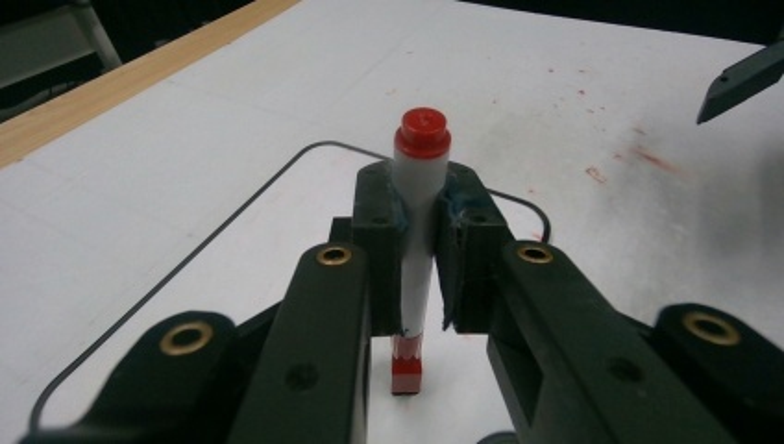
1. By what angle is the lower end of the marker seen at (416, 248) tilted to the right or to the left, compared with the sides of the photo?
3 degrees left
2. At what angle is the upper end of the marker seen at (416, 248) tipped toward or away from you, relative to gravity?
17 degrees away
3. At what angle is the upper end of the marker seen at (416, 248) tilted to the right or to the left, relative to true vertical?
0 degrees
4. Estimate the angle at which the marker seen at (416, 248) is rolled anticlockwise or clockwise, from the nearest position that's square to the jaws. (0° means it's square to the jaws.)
1 degree clockwise
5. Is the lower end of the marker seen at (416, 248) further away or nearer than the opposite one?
further away
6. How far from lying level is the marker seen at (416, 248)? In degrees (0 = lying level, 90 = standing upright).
73 degrees
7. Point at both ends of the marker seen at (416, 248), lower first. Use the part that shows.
(407, 394) and (424, 108)
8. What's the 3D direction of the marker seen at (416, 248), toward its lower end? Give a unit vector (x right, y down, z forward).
[-0.02, 0.87, 0.50]
